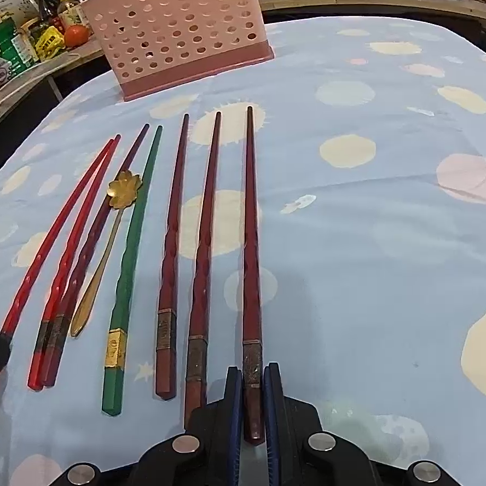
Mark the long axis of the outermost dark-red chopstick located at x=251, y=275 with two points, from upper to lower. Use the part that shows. x=249, y=106 and x=254, y=445
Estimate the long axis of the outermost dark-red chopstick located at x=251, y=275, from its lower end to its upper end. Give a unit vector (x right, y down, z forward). x=0.00, y=-0.75, z=0.66
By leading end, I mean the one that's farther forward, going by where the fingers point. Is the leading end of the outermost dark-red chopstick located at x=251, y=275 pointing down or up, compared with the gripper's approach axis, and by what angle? Up by 42°
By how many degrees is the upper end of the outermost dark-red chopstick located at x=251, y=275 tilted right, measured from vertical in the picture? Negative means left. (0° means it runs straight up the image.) -1
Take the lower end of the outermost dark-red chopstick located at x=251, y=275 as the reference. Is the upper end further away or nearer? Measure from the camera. Further away
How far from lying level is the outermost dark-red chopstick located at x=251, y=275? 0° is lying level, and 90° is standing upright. 0°
